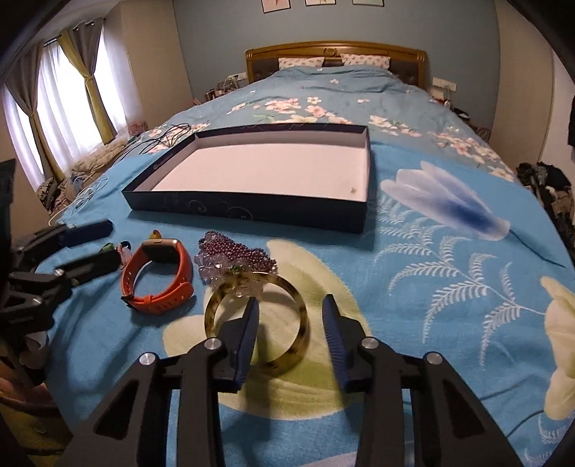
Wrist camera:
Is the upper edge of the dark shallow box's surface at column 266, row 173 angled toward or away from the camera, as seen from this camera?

away

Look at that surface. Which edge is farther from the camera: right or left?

left

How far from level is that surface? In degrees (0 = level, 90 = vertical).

1 degree

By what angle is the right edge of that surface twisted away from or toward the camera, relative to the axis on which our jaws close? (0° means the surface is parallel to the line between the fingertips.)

7 degrees toward

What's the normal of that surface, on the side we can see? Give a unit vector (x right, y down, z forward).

x=-0.12, y=-0.69, z=-0.72

